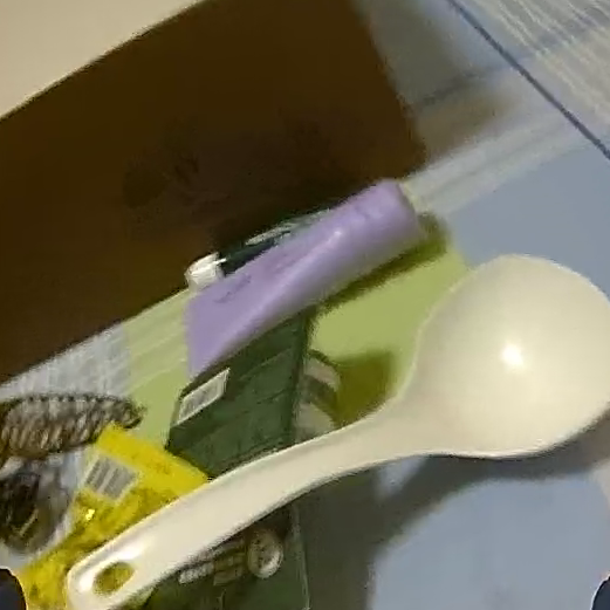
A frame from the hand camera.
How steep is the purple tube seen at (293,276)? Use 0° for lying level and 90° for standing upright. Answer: 12°.
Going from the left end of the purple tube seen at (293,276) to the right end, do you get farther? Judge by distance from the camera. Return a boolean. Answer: False
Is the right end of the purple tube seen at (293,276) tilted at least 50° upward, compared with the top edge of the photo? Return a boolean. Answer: False
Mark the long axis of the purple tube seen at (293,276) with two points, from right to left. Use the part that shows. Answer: (411,204) and (176,349)
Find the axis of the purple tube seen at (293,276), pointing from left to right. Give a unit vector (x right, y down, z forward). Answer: x=0.80, y=-0.48, z=-0.35
